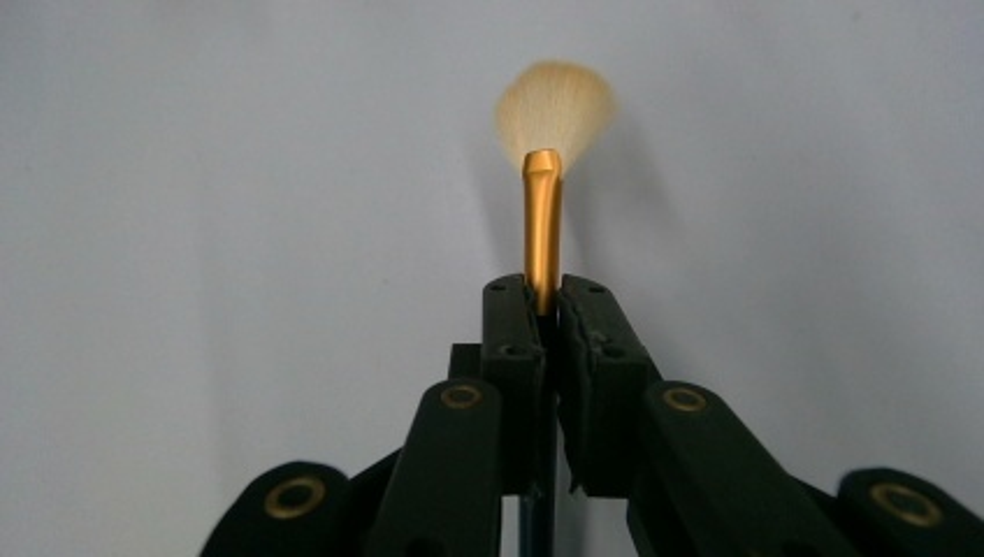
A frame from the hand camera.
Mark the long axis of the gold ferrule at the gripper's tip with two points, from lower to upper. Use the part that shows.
(543, 314) and (545, 149)
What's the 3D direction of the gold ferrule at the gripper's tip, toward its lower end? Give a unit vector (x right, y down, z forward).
x=0.02, y=0.97, z=0.26
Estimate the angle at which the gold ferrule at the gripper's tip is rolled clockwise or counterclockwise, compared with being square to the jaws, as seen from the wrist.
Counterclockwise by 1 deg.
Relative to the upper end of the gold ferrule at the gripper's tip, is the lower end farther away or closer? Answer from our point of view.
Farther away.
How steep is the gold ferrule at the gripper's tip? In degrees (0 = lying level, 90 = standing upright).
30 deg.
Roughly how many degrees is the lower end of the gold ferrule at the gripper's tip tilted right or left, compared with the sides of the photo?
0 deg.
